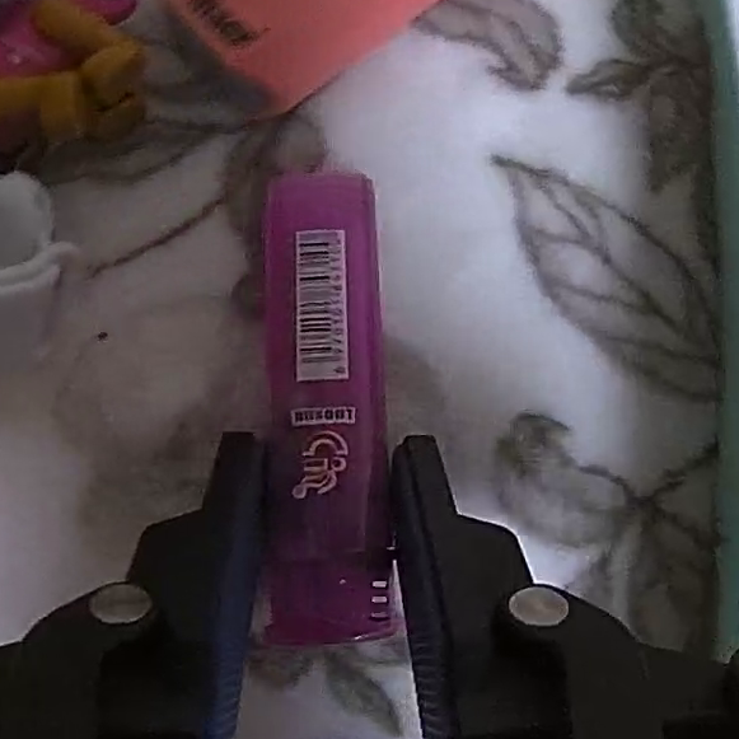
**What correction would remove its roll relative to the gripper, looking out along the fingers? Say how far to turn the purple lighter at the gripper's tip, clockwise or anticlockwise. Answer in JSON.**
{"turn": "clockwise", "degrees": 2}

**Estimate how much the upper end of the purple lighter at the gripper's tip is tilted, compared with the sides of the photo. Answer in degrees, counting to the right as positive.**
-2

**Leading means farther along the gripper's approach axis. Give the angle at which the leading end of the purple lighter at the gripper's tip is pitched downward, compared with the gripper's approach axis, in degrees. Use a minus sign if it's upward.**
-53

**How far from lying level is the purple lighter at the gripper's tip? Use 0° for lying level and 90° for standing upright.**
3°

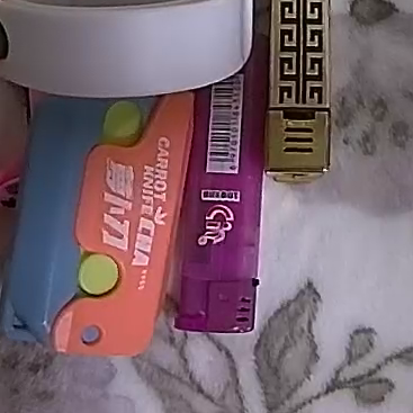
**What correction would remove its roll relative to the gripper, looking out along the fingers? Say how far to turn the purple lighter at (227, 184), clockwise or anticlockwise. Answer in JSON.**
{"turn": "anticlockwise", "degrees": 8}

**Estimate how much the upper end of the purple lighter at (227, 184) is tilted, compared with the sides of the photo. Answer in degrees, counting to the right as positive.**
6

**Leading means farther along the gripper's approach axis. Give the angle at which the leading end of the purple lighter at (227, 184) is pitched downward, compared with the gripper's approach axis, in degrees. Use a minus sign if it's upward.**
-56

